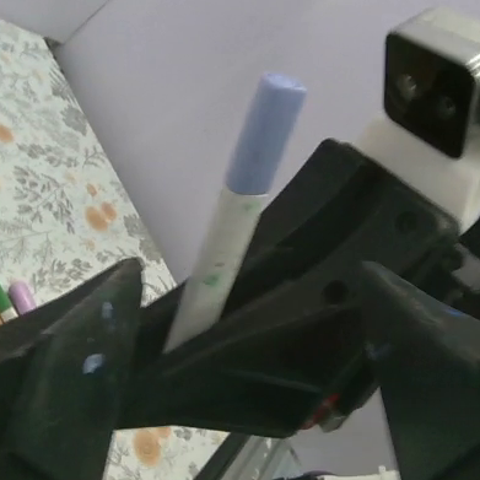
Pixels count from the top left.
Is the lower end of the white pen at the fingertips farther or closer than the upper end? farther
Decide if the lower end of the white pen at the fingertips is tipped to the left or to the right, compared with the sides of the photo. to the left
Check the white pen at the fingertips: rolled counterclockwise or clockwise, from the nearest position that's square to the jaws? clockwise
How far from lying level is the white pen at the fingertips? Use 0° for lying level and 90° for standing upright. 55 degrees
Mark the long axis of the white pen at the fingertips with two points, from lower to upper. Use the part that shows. x=183, y=357 and x=287, y=76
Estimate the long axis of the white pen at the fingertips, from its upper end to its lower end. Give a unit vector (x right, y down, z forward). (-0.30, 0.79, 0.53)
